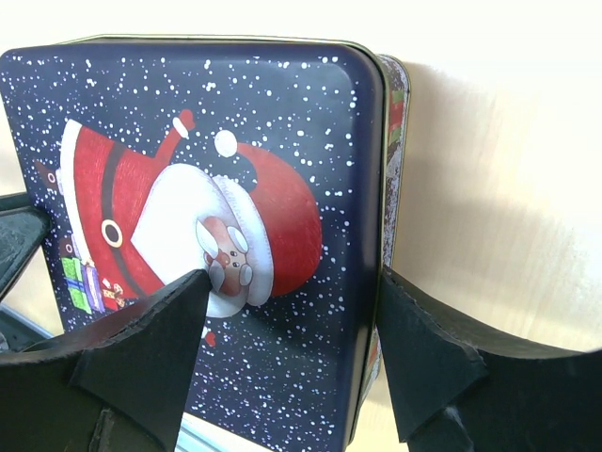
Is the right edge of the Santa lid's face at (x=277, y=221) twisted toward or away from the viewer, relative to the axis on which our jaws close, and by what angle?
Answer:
Toward by 24 degrees.
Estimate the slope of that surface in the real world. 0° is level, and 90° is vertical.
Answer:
5 degrees.
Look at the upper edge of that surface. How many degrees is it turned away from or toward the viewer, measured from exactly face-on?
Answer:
Toward by 21 degrees.
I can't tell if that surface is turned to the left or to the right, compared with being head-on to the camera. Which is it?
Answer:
Left.
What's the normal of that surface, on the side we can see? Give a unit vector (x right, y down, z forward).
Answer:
[-0.41, 0.32, -0.85]
